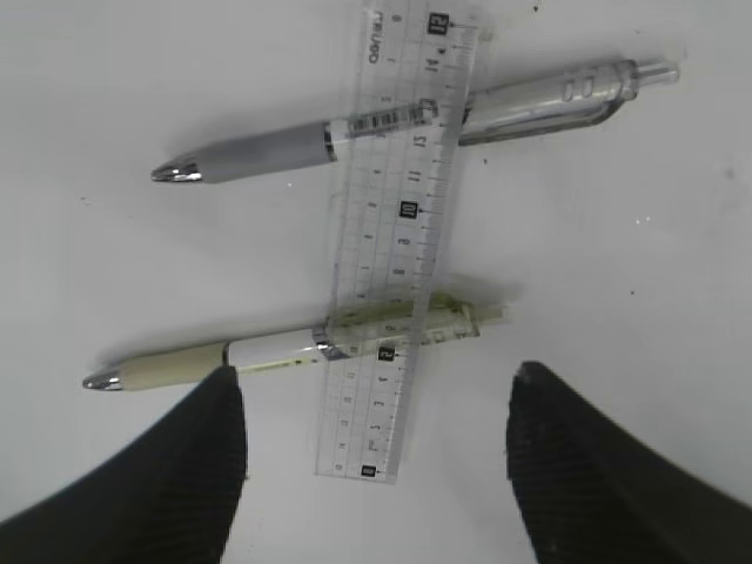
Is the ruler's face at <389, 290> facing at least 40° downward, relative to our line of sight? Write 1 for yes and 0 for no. 0
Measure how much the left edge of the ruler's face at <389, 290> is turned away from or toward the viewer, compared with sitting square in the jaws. 8° away from the viewer
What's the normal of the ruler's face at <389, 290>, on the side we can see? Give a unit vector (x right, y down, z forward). (-0.11, 0.40, -0.91)
